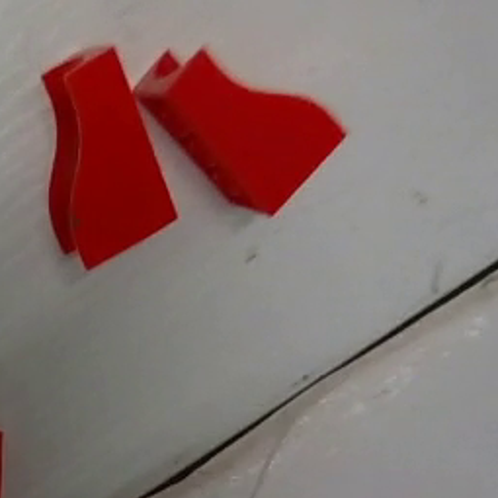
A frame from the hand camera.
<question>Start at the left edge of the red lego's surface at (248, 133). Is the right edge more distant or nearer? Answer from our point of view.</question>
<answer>more distant</answer>
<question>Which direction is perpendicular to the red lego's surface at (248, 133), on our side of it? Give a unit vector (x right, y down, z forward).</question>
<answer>x=0.41, y=0.23, z=-0.88</answer>
